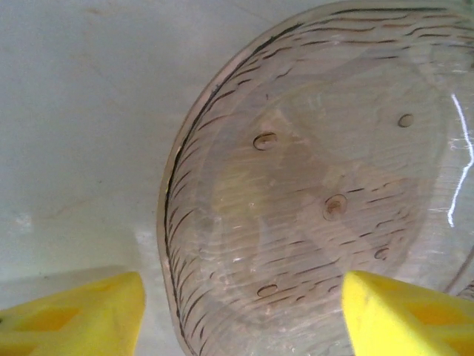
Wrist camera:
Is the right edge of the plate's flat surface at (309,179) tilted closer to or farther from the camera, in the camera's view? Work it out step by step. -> Normal (right, down, forward): x=0.34, y=0.36, z=-0.87
Result: Farther
